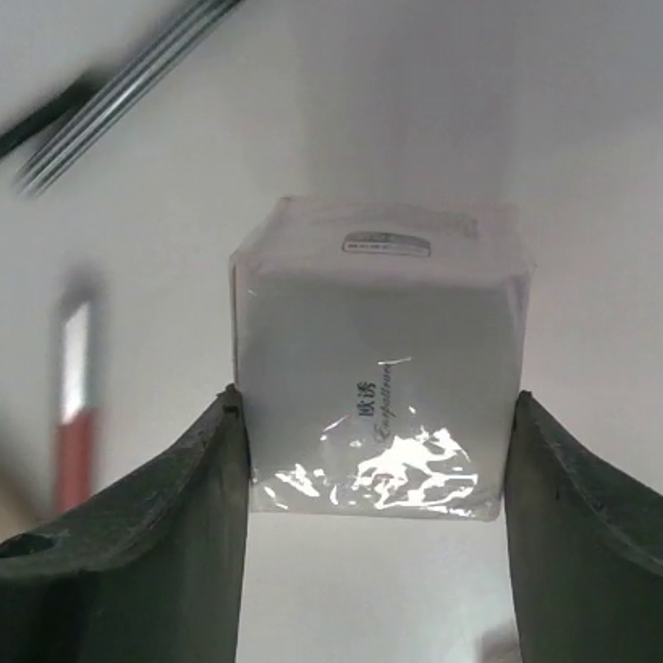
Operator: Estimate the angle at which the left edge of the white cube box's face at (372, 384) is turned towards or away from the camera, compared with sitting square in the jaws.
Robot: 1 degree towards.
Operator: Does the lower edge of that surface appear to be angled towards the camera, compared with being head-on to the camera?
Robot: Nope.
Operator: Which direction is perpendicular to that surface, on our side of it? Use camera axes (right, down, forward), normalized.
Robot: (-0.06, 0.35, -0.93)
